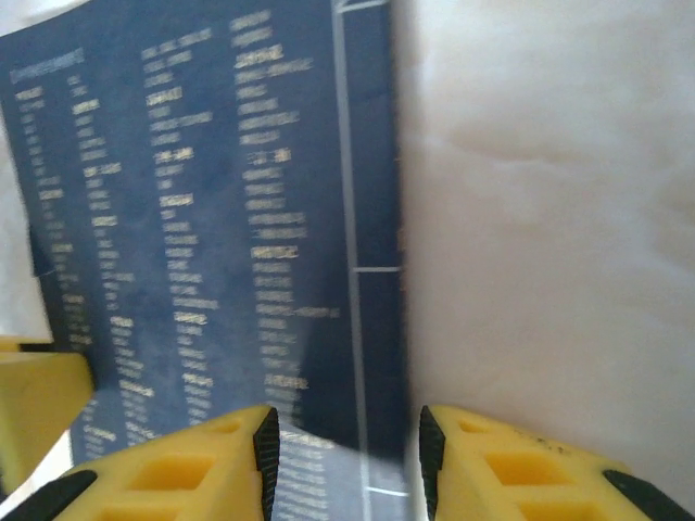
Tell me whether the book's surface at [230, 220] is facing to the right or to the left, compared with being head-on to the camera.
Left
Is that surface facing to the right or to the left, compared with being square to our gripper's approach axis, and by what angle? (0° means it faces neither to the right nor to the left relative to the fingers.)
Left by 25°
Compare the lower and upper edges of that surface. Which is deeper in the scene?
Lower
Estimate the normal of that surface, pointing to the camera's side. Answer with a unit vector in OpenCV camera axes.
x=-0.42, y=0.18, z=-0.89
